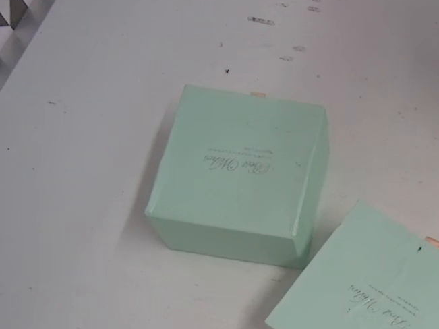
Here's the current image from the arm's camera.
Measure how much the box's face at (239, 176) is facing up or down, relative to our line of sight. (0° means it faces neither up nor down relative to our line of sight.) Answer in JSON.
{"direction": "up", "degrees": 37}

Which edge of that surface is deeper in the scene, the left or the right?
the left edge

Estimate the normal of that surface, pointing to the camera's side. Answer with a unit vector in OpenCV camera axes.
[-0.23, -0.60, -0.77]

